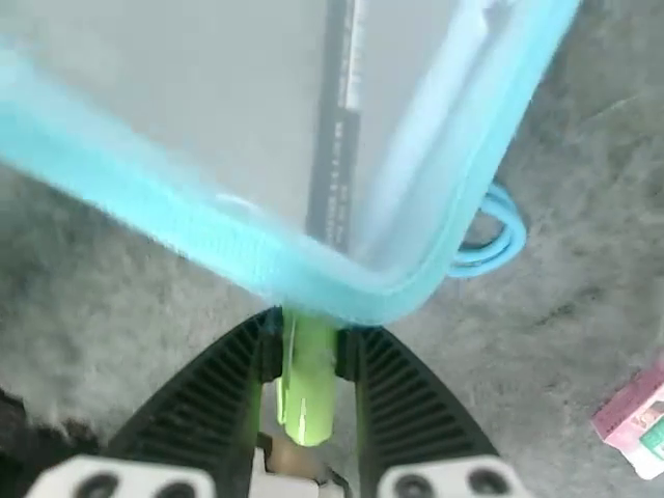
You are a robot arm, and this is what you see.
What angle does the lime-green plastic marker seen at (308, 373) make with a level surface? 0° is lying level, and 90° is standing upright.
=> 0°.
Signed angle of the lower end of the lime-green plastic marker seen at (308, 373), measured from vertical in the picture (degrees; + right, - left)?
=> -1
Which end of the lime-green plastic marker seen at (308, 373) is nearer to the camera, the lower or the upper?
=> Upper.
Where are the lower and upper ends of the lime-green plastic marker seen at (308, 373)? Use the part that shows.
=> (306, 446) and (309, 305)
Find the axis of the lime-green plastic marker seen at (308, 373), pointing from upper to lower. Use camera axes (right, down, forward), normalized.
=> (-0.04, 0.91, 0.41)
